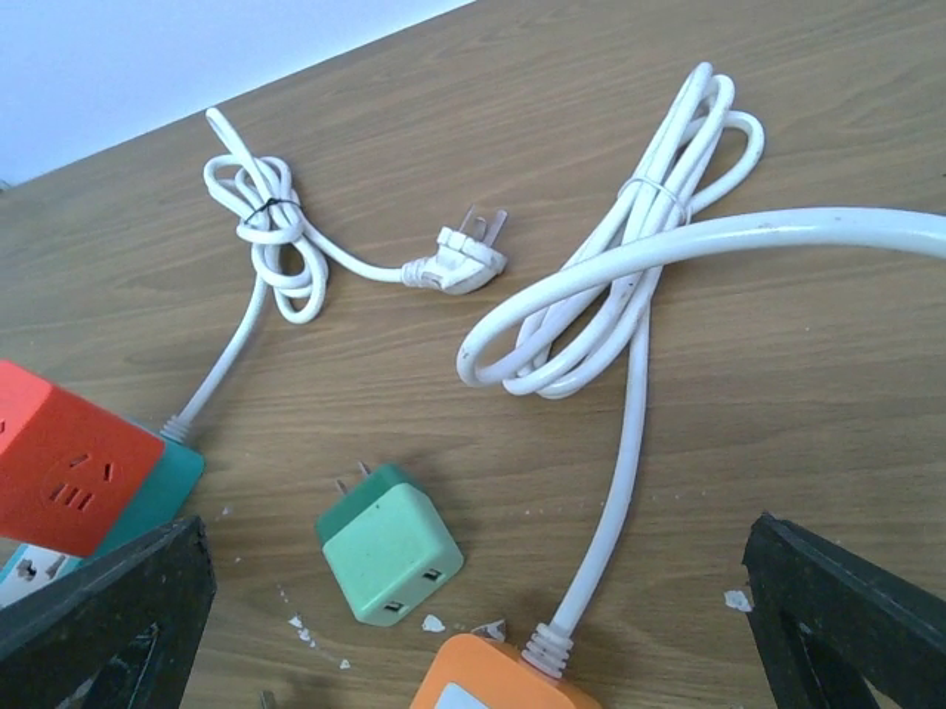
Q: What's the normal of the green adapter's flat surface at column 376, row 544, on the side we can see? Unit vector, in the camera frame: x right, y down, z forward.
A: x=-0.38, y=-0.48, z=-0.79
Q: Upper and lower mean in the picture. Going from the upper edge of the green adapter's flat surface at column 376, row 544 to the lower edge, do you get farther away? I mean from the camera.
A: No.
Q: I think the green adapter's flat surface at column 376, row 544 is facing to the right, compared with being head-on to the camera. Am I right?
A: No.
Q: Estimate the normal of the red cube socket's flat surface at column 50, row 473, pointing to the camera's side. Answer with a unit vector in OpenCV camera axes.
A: x=0.81, y=0.19, z=-0.56
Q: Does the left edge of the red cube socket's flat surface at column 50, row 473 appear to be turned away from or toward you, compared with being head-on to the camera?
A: Toward me.
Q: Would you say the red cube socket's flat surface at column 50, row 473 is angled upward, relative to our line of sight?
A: No.
